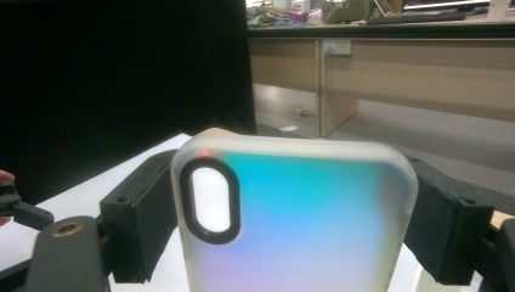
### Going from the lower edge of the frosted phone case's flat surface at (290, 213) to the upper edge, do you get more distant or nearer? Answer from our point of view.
nearer

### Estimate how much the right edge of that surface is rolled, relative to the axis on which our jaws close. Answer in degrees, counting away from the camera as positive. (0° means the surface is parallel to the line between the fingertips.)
-4

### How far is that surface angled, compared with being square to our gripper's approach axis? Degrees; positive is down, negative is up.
2

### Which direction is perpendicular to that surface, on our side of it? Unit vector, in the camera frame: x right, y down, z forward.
[-0.07, 0.35, -0.94]

